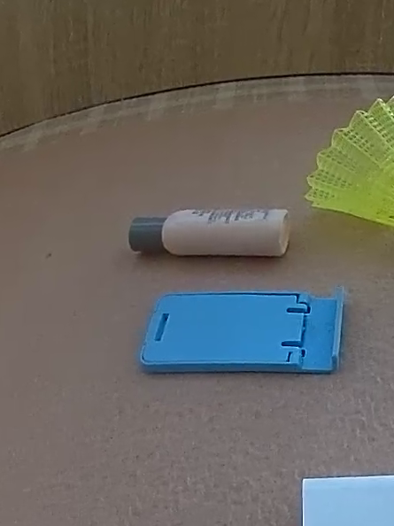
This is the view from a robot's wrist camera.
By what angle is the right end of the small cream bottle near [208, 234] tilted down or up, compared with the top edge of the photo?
0 degrees
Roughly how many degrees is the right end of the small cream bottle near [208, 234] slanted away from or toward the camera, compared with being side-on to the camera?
toward the camera by 20 degrees
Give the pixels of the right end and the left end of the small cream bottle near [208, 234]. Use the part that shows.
[289, 236] and [128, 236]
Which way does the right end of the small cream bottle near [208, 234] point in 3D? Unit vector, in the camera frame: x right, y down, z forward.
(0.94, 0.05, -0.35)
